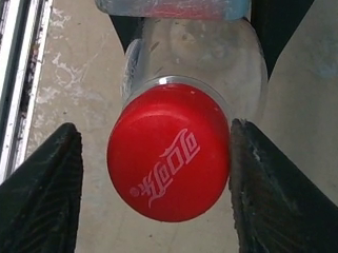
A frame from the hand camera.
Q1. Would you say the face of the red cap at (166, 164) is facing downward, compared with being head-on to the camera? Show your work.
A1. Normal (right, down, forward): x=-0.11, y=0.47, z=-0.88
Result: yes

